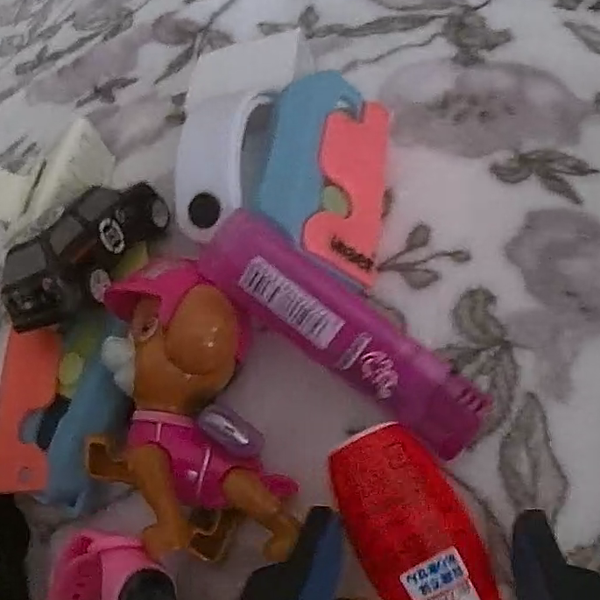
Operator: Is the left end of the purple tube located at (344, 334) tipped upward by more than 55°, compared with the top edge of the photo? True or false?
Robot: false
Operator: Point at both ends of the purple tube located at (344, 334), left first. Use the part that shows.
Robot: (213, 233) and (475, 436)
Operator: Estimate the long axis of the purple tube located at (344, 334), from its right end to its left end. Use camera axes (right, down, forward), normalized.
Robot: (-0.78, -0.61, 0.12)
